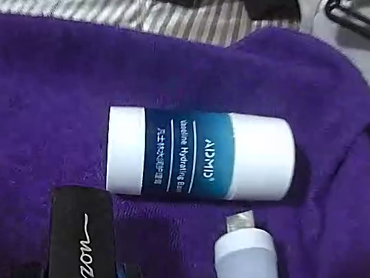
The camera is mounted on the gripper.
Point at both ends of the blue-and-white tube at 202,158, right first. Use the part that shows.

297,161 and 106,155

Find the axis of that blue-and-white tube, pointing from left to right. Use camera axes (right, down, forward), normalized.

x=0.99, y=0.03, z=0.17

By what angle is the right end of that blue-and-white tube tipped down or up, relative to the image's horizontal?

Down by 2°

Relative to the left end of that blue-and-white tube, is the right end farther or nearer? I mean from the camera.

Farther

